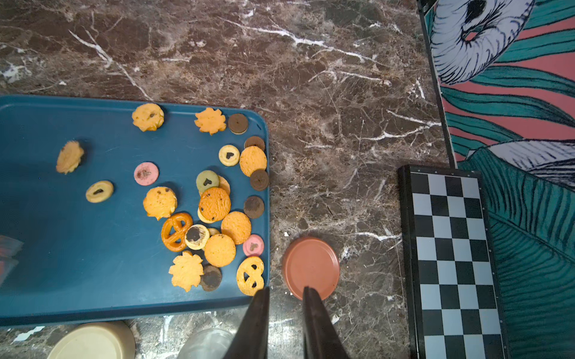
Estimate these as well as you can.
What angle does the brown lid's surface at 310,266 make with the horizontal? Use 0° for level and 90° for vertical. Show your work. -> Normal (right, down, forward): x=0.14, y=-0.25, z=-0.96
Up: x=0.18, y=-0.24, z=-0.95
Result: 2 degrees
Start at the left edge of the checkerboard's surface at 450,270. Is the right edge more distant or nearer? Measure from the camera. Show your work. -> Normal (right, down, forward): x=0.16, y=-0.24, z=-0.96
Result: more distant
